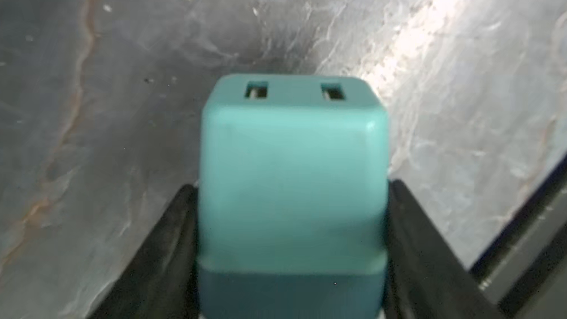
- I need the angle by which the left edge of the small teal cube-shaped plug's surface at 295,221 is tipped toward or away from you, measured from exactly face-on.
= 4° toward
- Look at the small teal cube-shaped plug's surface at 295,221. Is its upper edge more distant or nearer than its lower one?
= nearer
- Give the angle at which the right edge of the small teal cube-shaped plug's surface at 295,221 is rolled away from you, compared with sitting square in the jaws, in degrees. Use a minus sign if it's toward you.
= 3
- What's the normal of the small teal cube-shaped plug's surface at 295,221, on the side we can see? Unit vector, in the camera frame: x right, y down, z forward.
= x=0.03, y=0.40, z=-0.92
